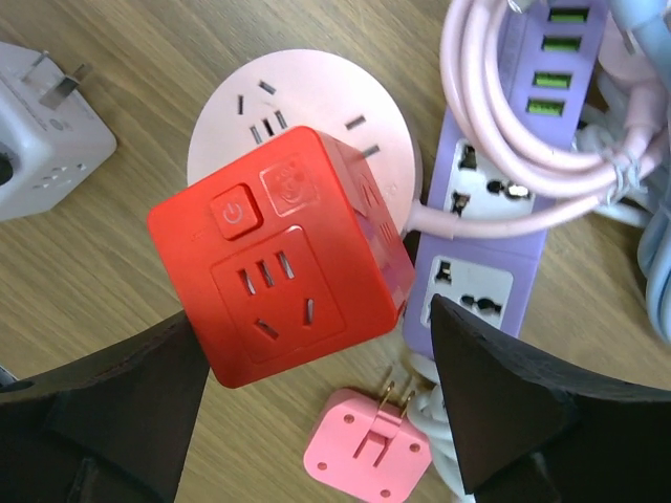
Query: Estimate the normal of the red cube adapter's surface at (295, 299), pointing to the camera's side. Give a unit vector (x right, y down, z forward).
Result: [-0.16, 0.18, -0.97]
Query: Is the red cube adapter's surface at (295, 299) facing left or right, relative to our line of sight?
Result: Left.
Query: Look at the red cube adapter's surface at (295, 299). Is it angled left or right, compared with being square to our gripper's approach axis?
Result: Left.
